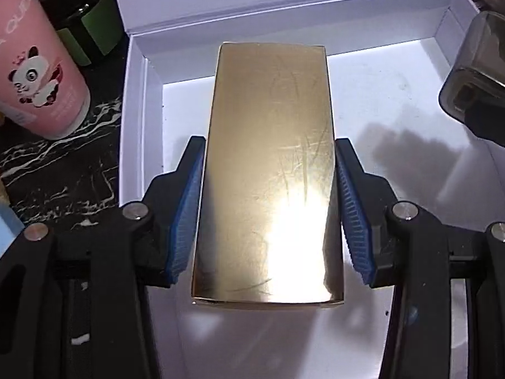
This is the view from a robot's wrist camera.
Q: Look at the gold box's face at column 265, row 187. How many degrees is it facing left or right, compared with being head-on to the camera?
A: 2° right
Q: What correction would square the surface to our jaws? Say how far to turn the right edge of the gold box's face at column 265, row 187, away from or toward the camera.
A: turn it 1° toward the camera
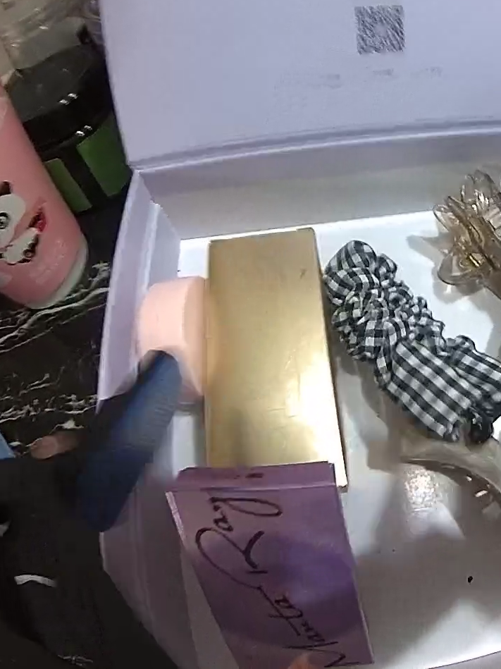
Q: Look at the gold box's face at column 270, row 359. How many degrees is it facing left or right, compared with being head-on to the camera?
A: 12° left
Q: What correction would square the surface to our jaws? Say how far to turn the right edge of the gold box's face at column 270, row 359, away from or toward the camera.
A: turn it 2° away from the camera
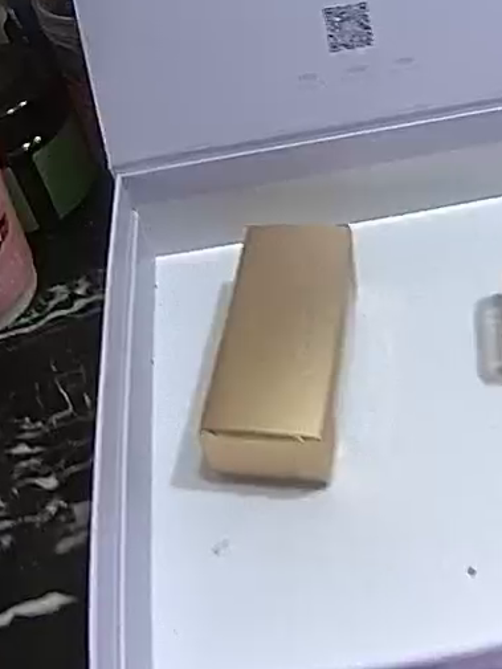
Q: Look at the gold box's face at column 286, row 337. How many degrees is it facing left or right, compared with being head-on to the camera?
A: 8° left
